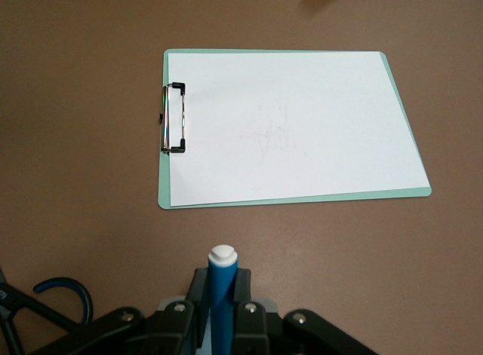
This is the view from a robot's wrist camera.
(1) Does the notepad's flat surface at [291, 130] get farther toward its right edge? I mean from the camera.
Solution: yes
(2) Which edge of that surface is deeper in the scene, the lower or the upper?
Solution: the upper edge
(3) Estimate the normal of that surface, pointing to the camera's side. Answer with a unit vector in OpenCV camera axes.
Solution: [0.09, -0.40, -0.91]
